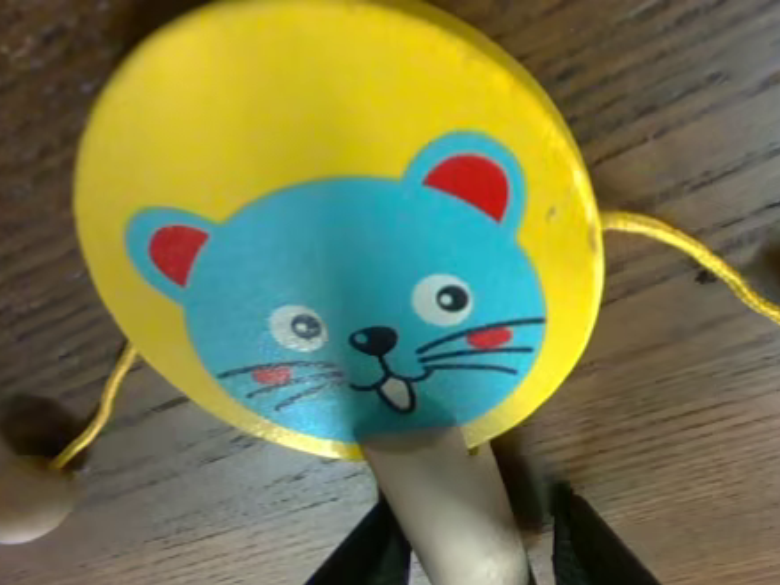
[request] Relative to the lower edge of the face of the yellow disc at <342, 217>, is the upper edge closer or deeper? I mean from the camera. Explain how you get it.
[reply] Normal (right, down, forward): [-0.09, 0.55, -0.83]
Result: Closer.
